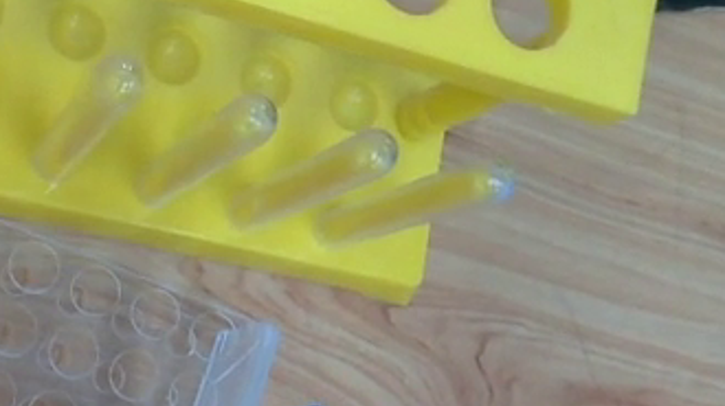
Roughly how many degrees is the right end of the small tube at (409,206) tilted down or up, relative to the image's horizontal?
up by 19 degrees
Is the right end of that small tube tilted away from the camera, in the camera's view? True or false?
false
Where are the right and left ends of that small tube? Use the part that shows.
(511,172) and (316,237)
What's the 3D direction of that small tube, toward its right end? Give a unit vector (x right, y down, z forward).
[0.57, -0.20, -0.79]
